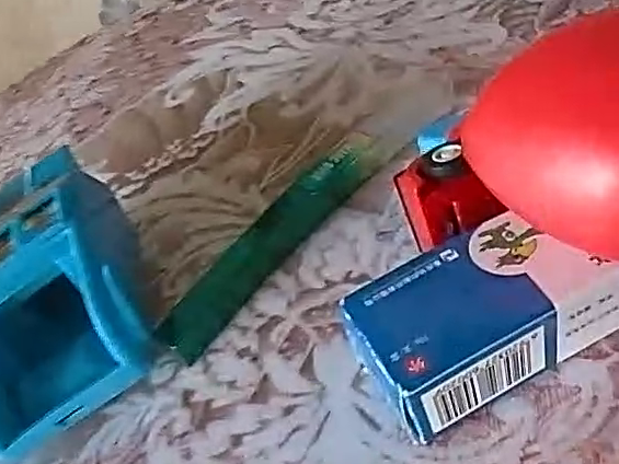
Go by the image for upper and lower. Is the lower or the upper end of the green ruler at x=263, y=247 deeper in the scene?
Upper.
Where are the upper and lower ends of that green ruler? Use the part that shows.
x=362, y=152 and x=174, y=351
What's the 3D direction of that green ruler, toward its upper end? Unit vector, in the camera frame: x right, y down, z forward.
x=0.65, y=-0.67, z=0.37
